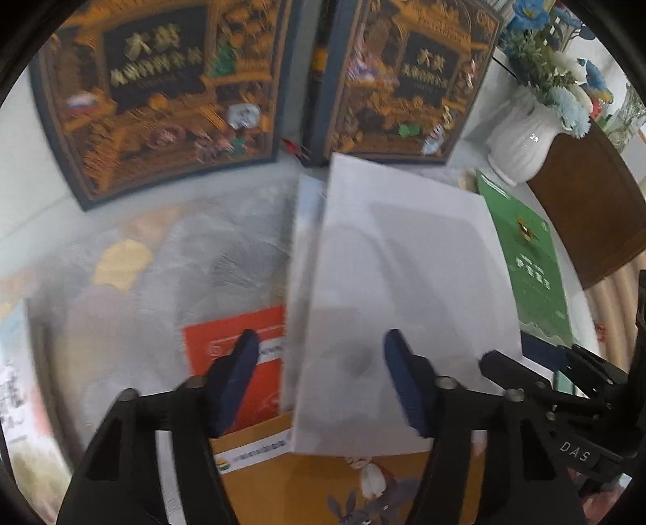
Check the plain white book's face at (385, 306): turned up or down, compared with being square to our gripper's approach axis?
Up
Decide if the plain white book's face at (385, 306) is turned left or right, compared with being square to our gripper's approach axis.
Right
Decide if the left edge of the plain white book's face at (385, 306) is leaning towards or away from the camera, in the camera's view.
Towards
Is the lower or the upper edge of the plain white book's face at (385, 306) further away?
The upper edge
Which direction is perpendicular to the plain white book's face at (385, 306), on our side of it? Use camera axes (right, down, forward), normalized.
x=0.15, y=-0.50, z=-0.85
